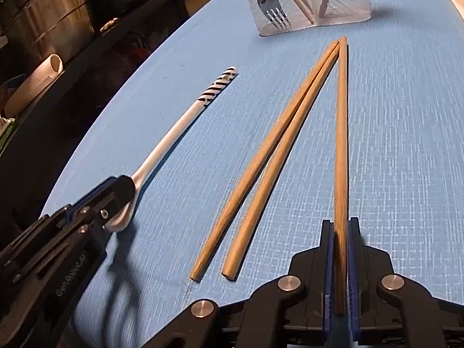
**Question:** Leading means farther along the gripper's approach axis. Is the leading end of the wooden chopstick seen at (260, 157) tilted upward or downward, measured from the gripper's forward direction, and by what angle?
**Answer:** 36 degrees up

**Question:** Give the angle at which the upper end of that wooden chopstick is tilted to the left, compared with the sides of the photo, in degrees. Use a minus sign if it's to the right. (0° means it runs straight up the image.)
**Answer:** -31

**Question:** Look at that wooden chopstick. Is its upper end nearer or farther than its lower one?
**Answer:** Farther

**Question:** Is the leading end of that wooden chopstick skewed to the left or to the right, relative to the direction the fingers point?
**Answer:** Right

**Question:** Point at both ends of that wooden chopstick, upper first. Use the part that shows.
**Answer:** (337, 40) and (194, 280)

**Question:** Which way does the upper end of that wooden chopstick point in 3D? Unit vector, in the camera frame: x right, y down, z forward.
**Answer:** [0.49, -0.77, 0.41]

